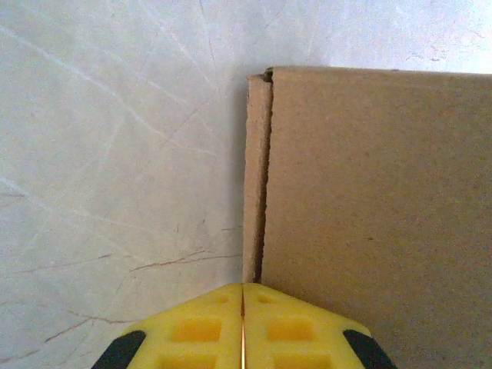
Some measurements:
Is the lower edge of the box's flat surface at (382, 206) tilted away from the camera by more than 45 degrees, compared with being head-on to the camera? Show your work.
Normal (right, down, forward): x=-0.47, y=0.31, z=-0.83
Result: No
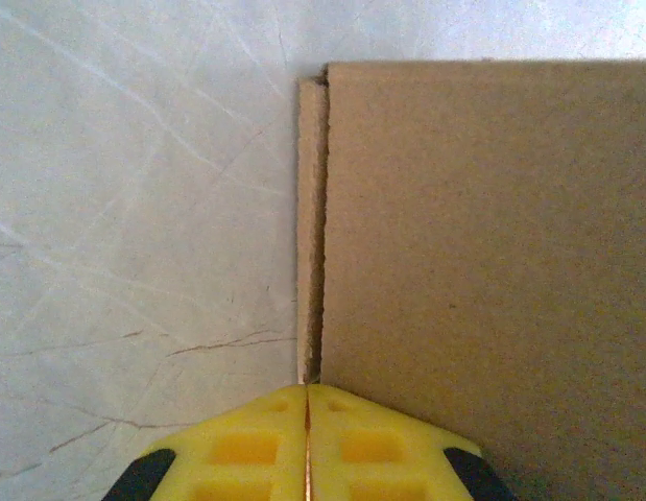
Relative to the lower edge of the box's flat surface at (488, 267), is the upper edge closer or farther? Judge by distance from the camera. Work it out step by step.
Normal (right, down, forward): x=-0.58, y=0.27, z=-0.77
Result: Closer
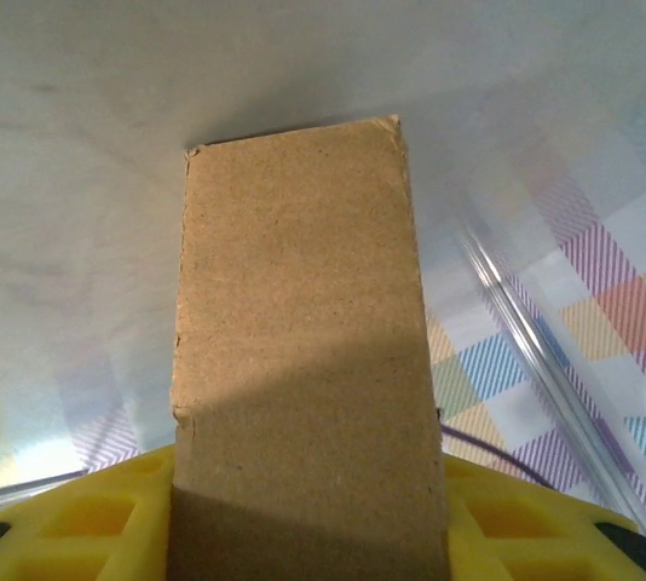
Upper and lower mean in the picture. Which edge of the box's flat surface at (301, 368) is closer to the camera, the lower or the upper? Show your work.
Normal (right, down, forward): x=-0.10, y=-0.32, z=-0.94
Result: The lower edge
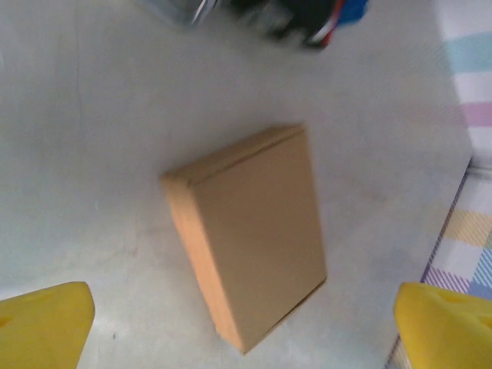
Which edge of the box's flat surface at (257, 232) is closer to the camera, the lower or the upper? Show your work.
Normal (right, down, forward): x=0.62, y=0.17, z=-0.77
Result: The upper edge
